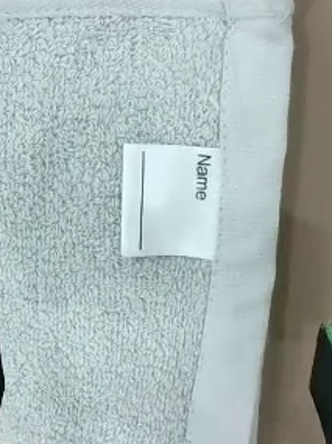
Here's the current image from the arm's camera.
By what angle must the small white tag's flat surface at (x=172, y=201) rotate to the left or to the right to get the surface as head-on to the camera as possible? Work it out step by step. Normal (right, down, forward): (-0.24, 0.27, -0.93)
Result: turn it 14° right
